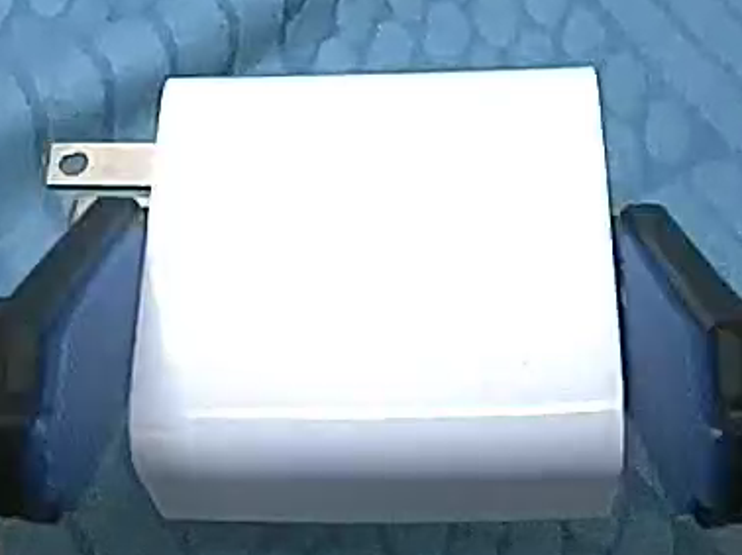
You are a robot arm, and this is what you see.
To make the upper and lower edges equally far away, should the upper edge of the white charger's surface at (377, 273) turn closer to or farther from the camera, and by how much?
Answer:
Turn it closer to the camera by 28 deg.
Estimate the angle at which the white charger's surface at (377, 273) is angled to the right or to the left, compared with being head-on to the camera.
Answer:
To the left by 4 deg.
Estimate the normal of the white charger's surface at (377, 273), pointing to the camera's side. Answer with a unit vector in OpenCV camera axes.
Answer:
(-0.06, -0.46, -0.88)
